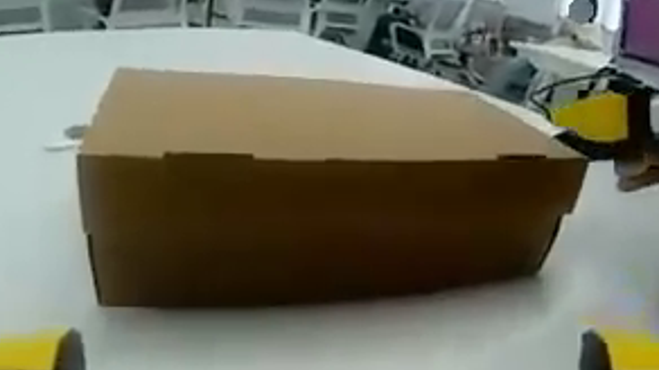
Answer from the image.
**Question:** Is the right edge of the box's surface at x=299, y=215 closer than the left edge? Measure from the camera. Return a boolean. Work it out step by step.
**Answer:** Normal (right, down, forward): (0.28, 0.50, -0.82)
Result: false

